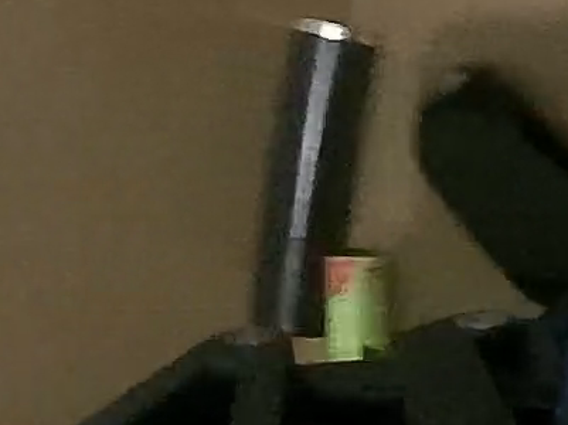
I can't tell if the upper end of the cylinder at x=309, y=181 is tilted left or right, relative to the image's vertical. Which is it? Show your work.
Ends: upper x=341, y=25; lower x=285, y=337
Result: right
